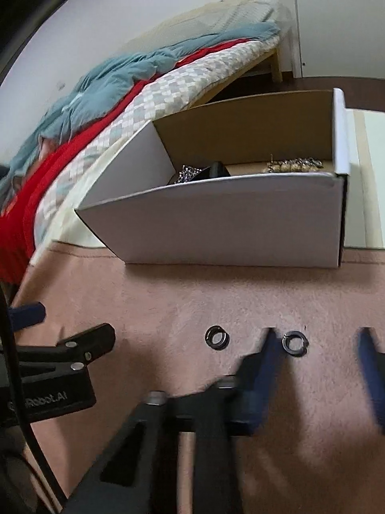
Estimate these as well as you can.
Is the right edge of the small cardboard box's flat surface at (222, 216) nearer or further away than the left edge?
Nearer.
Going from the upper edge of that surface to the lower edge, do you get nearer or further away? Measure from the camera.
Further away.
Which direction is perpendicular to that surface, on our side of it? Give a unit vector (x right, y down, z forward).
(-0.29, 0.84, -0.46)
